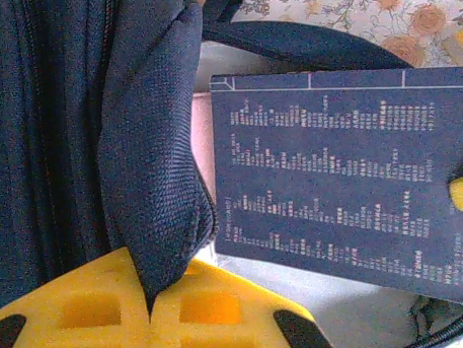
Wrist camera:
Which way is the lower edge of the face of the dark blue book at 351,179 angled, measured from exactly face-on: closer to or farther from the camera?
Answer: farther
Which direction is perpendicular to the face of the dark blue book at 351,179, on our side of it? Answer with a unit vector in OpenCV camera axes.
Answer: x=-0.35, y=0.23, z=-0.91
